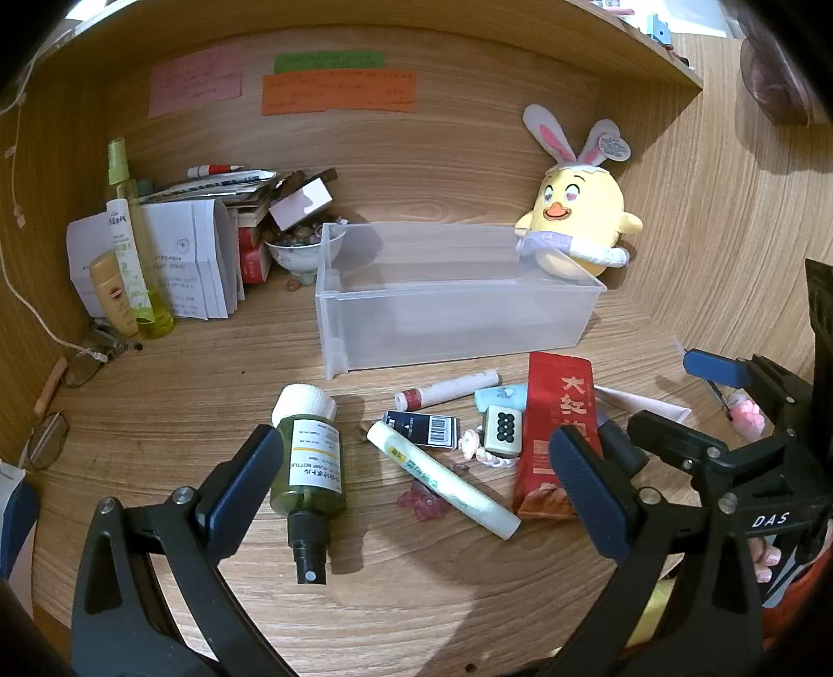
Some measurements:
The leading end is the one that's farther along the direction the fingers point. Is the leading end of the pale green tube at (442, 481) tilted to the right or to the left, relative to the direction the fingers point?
Left
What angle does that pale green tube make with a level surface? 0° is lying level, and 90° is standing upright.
3 deg
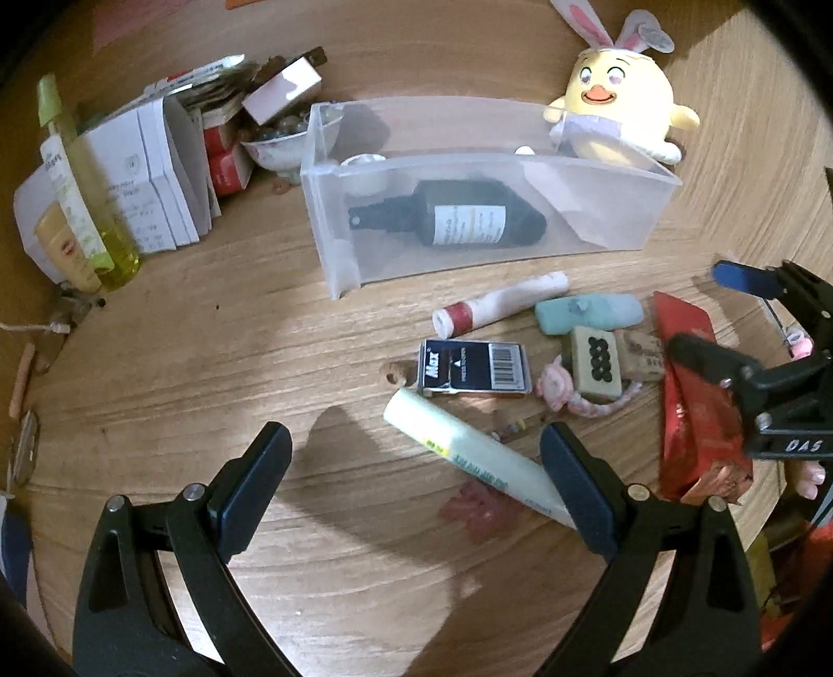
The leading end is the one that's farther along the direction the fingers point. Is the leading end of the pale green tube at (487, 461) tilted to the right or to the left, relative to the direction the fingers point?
Left
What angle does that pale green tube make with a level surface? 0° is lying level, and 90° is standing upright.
1 deg
